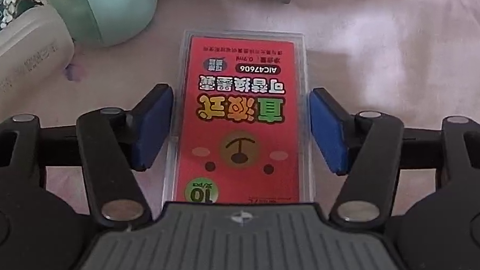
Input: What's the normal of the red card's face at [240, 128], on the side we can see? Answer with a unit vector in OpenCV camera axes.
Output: [0.04, -0.31, -0.95]
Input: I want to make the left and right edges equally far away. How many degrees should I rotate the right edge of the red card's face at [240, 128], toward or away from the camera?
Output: Turn it 3 degrees toward the camera
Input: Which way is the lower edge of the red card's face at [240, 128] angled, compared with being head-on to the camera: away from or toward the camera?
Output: Toward the camera
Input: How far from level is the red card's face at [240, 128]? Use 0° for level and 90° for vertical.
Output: 1 degree
